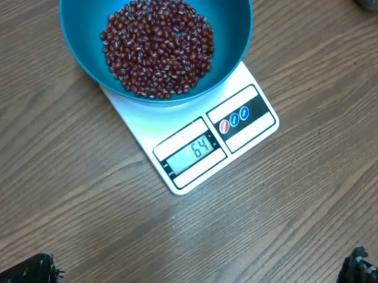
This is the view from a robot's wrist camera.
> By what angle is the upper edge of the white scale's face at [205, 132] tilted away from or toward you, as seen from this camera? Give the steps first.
Normal (right, down, forward): [0.15, -0.10, -0.98]
Result: 7° away.
